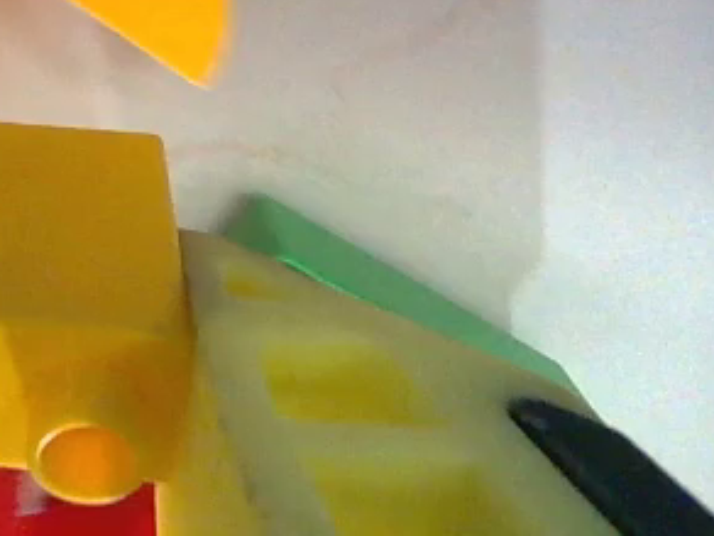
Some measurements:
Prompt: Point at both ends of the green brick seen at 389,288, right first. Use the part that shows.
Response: 575,382 and 231,208

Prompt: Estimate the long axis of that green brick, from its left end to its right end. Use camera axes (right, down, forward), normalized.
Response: x=0.72, y=0.34, z=0.60

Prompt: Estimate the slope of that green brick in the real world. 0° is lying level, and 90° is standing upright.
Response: 7 degrees

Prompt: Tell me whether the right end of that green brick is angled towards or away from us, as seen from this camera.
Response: Away

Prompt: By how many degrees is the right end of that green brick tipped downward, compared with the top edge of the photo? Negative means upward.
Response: 27

